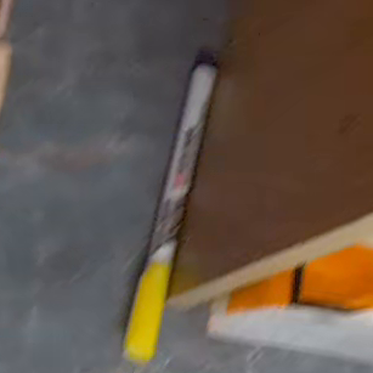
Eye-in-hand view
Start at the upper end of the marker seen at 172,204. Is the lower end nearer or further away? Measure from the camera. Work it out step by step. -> Ends: lower 135,362; upper 208,54
Axis, upper to lower (right, down, forward): [-0.21, 0.93, -0.32]
Result: nearer
